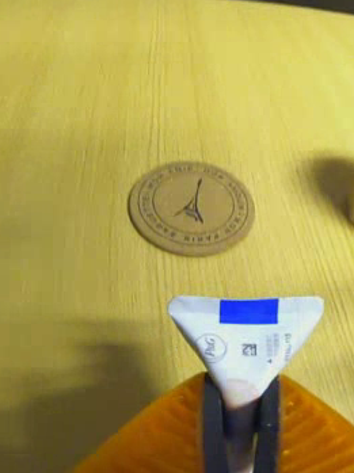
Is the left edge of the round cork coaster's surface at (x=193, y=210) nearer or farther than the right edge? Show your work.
Normal (right, down, forward): [0.11, -0.55, -0.83]
Result: nearer
